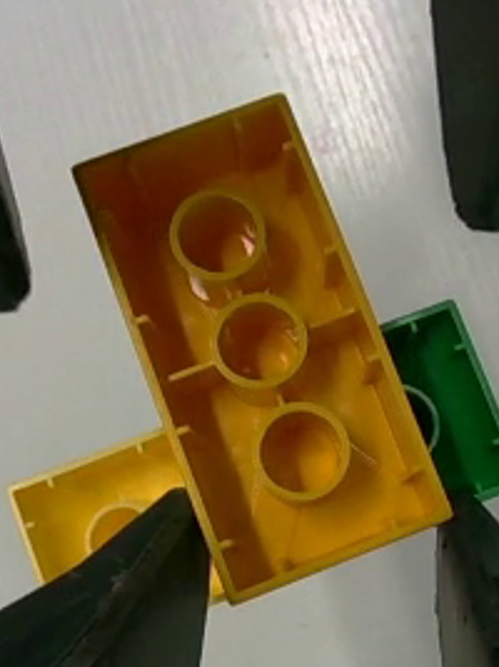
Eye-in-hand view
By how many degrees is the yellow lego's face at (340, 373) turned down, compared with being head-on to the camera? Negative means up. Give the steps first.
Normal (right, down, forward): (-0.05, -0.25, -0.97)
Result: -12

